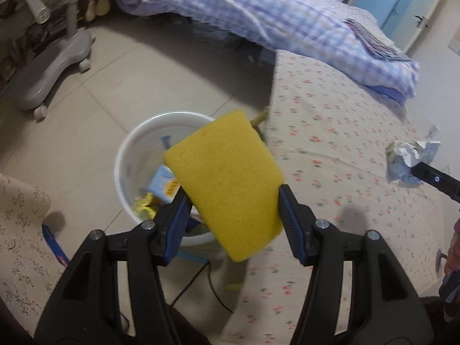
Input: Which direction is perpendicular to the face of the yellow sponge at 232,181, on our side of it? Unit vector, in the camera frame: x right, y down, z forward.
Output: [0.22, -0.18, -0.96]
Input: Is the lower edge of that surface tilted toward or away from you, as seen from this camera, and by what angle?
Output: 8° toward
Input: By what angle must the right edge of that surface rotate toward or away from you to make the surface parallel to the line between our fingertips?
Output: turn it 13° toward me
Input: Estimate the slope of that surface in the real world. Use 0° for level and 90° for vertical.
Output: 11°
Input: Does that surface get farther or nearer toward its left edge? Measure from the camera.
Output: nearer
